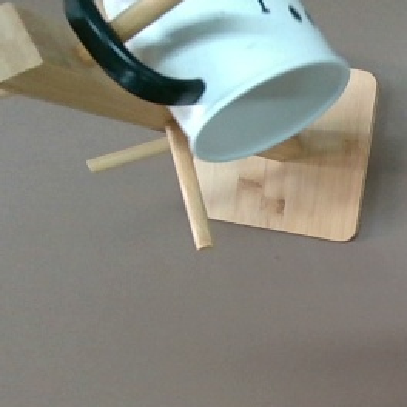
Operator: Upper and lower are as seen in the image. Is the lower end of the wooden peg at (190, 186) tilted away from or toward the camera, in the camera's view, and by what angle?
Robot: toward by 33 degrees
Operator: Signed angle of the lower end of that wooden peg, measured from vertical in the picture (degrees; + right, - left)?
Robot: 14
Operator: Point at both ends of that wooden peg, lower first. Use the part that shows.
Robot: (205, 248) and (174, 122)
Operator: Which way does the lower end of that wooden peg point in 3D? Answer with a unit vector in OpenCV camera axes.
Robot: x=0.17, y=0.84, z=-0.52
